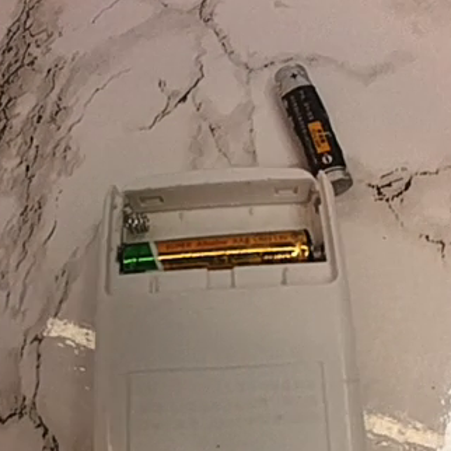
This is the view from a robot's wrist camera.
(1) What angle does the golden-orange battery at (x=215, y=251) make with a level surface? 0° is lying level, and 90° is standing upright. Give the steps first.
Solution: Ends: right (x=311, y=245); left (x=120, y=260)
Axis, left to right (right, down, forward): (1.00, -0.07, -0.01)
Up: (-0.10, -0.38, -0.92)
Result: 4 deg
